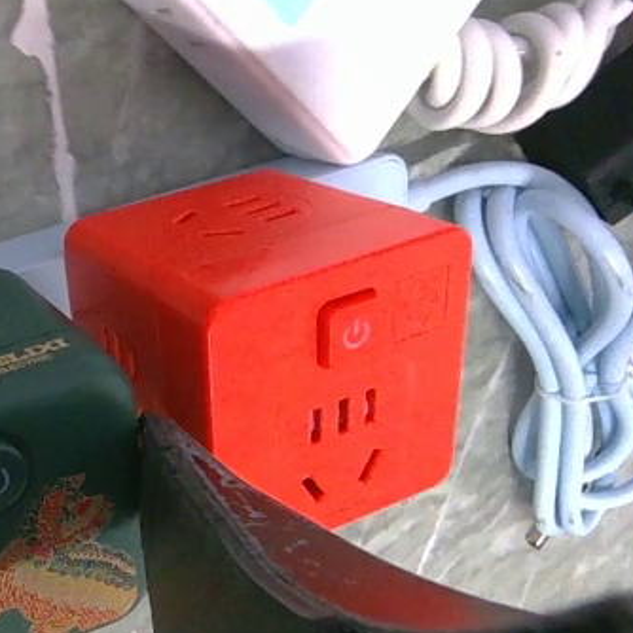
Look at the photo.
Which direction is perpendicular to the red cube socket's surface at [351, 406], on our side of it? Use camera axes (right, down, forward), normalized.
(0.62, 0.33, -0.71)
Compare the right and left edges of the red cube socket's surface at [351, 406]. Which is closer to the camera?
The left edge.
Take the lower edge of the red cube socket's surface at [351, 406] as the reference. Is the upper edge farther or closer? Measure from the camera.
Closer.
